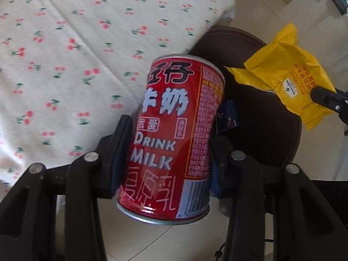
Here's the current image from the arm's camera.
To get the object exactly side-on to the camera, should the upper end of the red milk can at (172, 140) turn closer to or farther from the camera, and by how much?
Turn it 8 degrees closer to the camera.

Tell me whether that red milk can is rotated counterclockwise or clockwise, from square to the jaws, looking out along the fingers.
CW.

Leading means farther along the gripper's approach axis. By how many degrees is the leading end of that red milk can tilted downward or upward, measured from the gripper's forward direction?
49 degrees up.

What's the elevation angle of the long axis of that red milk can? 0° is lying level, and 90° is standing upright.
4 degrees.

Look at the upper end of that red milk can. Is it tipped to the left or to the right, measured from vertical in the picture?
Right.

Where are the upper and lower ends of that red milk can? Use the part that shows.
(189, 55) and (151, 223)

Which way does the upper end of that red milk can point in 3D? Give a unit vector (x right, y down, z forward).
x=0.20, y=-0.96, z=0.16

